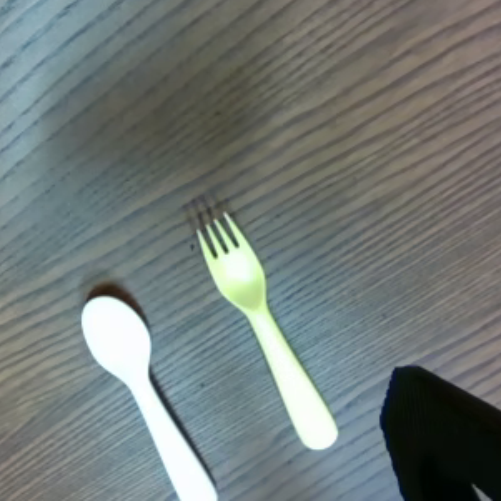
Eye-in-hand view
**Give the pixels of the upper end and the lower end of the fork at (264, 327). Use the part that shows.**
(210, 220) and (325, 448)

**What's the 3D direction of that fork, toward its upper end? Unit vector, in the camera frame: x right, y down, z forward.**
(-0.39, -0.82, -0.41)

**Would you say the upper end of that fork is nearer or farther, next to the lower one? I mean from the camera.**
Nearer

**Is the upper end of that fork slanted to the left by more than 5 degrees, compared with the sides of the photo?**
Yes

